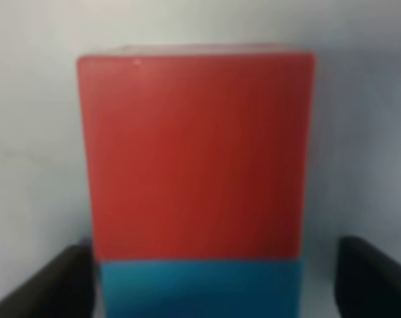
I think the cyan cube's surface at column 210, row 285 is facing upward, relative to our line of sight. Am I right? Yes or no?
No.
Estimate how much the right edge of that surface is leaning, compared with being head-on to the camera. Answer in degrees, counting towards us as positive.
-2
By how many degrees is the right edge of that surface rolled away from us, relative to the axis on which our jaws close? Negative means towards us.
-2
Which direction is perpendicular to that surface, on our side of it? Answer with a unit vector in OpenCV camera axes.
x=0.01, y=0.34, z=-0.94
